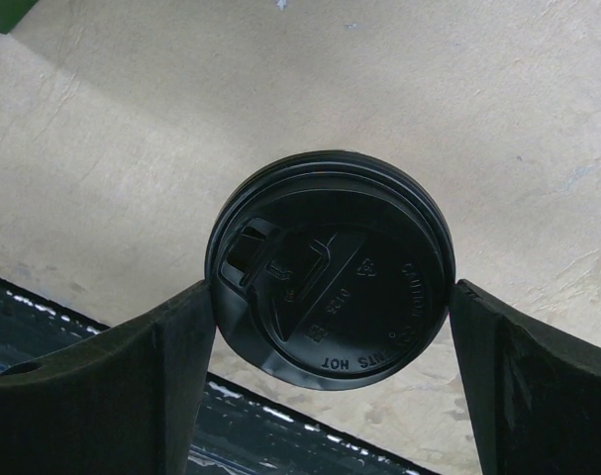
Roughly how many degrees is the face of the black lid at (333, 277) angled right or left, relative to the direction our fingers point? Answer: 1° left.
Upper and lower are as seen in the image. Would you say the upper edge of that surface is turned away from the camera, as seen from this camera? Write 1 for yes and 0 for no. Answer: 0
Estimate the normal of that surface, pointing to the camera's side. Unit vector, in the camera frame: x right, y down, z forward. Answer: [-0.09, 0.35, -0.93]
